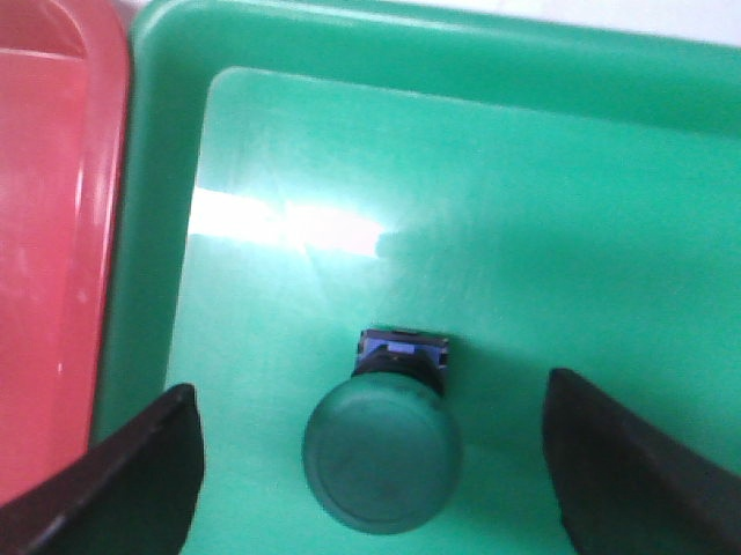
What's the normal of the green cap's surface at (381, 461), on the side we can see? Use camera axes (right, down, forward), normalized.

(-0.09, 0.08, -0.99)

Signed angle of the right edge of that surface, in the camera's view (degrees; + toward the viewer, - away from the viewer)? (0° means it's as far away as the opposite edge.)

5

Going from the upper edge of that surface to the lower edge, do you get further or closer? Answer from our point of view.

Further.

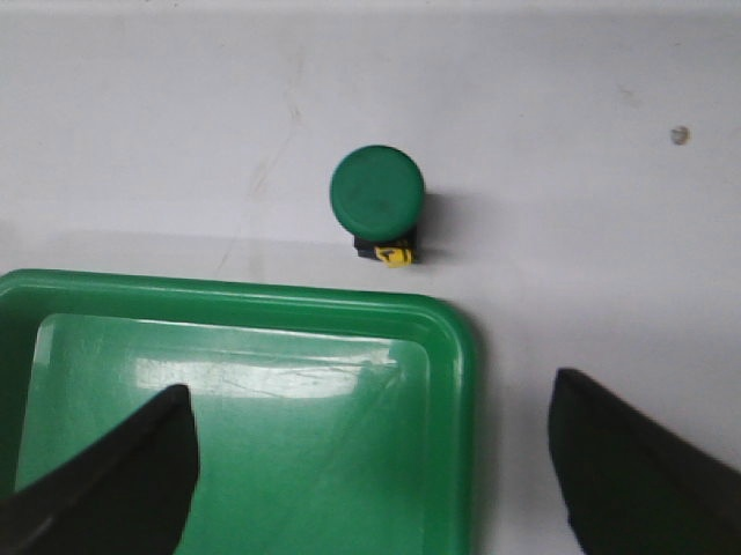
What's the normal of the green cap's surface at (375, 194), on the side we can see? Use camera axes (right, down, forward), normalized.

(-0.08, -0.14, -0.99)

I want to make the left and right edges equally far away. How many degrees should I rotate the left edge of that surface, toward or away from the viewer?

Turn it toward the viewer by 4°.

